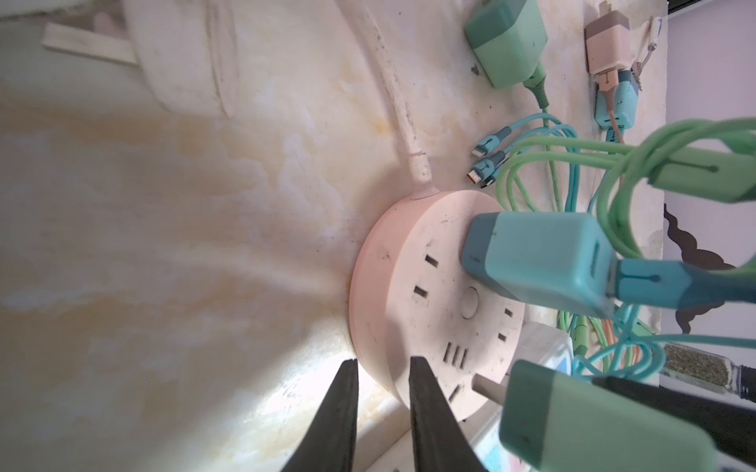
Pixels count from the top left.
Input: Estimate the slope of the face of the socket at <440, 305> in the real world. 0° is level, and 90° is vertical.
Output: 0 degrees
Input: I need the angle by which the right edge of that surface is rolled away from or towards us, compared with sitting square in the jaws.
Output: away by 34 degrees
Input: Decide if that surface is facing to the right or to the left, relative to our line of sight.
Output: right
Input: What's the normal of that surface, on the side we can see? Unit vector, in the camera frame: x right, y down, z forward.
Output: (0.55, 0.06, -0.83)
